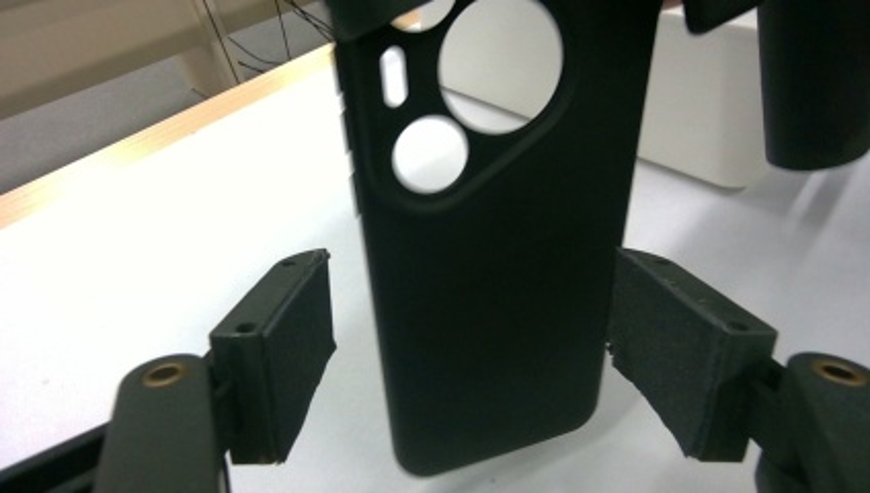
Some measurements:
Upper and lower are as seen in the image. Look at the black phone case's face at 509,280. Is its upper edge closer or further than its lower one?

closer

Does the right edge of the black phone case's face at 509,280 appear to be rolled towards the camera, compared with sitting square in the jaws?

nope

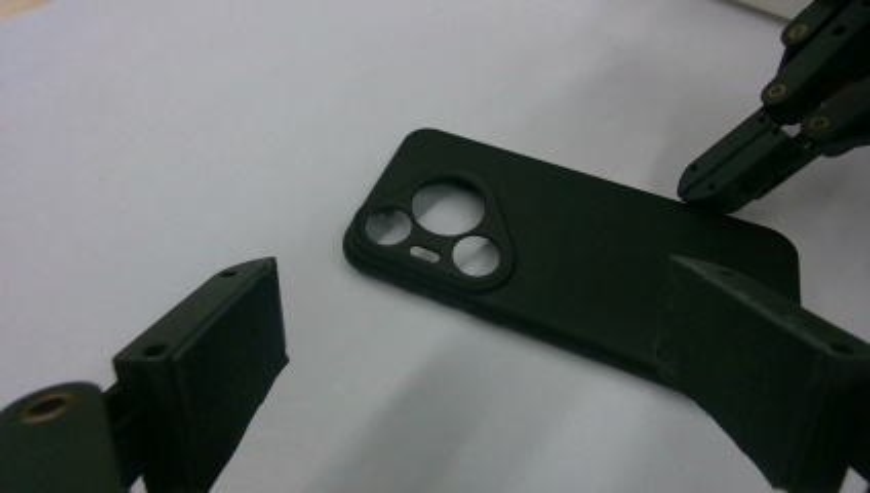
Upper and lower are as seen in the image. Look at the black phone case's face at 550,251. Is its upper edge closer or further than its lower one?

further

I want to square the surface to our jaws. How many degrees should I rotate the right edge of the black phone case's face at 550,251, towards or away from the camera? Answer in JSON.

{"turn": "towards", "degrees": 3}

